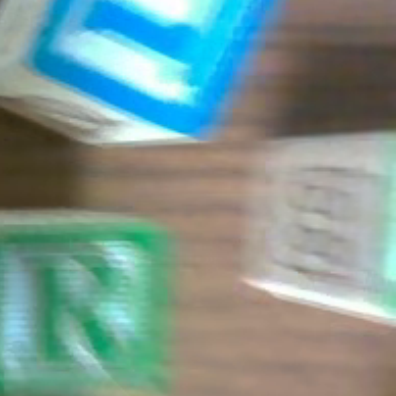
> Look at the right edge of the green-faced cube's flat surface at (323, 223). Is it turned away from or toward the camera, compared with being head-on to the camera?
toward
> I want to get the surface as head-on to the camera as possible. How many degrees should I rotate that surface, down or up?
turn it 2 deg up
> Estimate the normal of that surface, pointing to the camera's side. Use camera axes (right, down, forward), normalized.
(-0.83, 0.01, -0.56)
